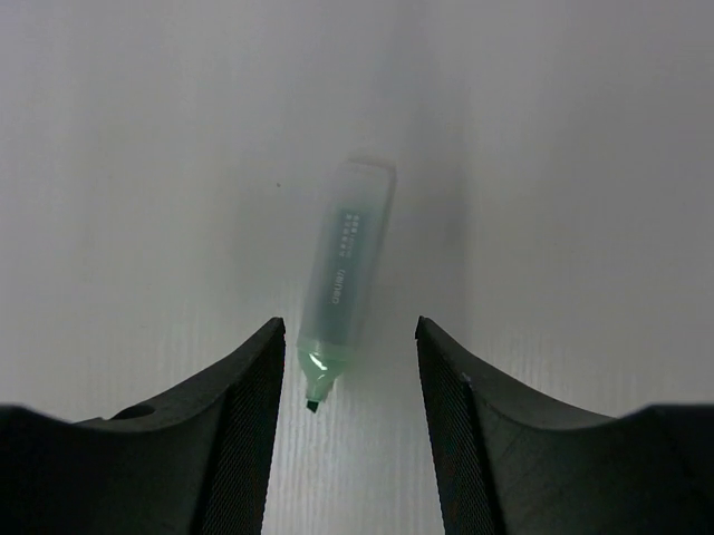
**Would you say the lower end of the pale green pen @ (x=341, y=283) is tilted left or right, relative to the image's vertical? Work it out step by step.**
Ends: lower (x=312, y=411); upper (x=369, y=157)
Result: Left

